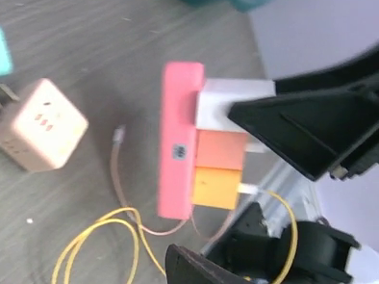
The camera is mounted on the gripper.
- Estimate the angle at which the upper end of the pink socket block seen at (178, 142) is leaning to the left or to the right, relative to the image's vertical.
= to the right by 4 degrees
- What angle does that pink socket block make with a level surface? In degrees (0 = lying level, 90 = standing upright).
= 22 degrees
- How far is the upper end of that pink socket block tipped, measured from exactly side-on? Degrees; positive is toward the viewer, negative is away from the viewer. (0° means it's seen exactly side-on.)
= 23
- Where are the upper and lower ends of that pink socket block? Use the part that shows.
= (183, 61) and (172, 218)
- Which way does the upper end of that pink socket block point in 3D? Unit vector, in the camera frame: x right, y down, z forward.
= [0.06, -0.93, -0.37]
